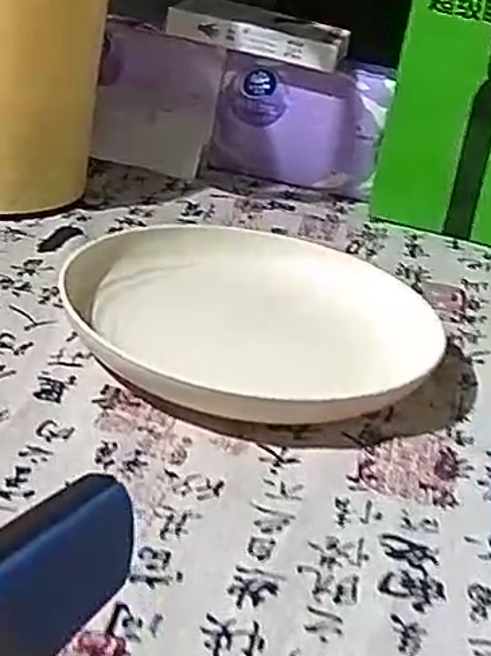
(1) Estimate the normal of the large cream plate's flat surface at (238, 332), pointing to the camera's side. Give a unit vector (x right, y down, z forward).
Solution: x=0.16, y=-0.89, z=-0.43
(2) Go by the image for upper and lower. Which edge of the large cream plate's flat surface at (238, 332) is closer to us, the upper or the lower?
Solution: the lower edge
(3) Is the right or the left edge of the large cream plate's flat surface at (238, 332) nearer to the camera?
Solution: the left edge
